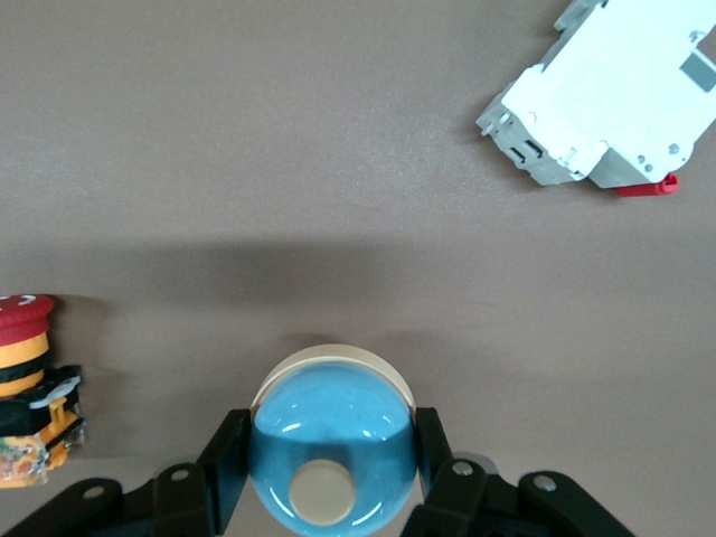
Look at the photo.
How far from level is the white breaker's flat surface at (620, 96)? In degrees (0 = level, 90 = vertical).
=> 1 degree.
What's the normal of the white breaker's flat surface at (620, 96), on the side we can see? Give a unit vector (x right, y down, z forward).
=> x=0.00, y=0.13, z=-0.99
